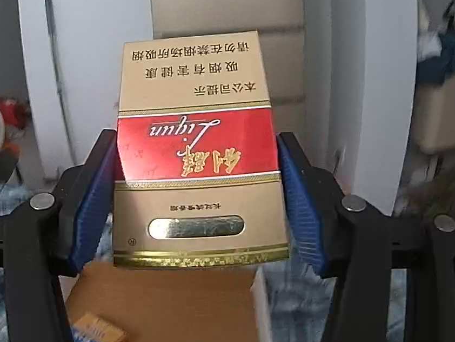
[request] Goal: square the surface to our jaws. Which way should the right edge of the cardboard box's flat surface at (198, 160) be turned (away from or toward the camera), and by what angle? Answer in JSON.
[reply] {"turn": "away", "degrees": 3}
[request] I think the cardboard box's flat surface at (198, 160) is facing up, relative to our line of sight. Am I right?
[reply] yes
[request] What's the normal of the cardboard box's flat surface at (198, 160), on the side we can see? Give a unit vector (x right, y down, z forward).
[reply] x=0.04, y=-0.24, z=-0.97
